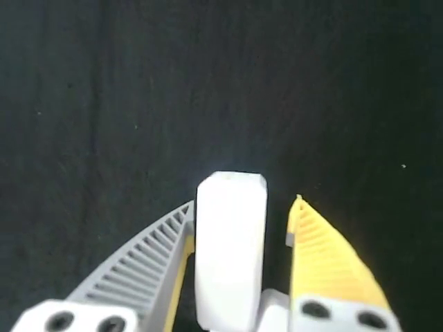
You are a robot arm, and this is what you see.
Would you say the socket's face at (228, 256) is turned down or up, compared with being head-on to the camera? Down.
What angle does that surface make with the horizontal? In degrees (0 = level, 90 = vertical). 16 degrees.
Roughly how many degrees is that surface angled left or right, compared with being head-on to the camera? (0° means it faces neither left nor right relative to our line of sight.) Left by 13 degrees.
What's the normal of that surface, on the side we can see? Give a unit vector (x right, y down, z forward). [-0.23, 0.13, -0.96]
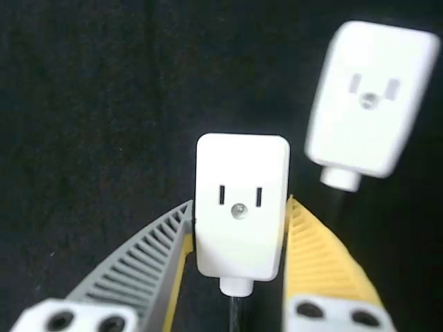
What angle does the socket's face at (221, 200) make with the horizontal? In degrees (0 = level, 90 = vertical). 5 degrees.
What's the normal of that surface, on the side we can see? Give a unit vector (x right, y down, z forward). [-0.12, 0.04, -0.99]
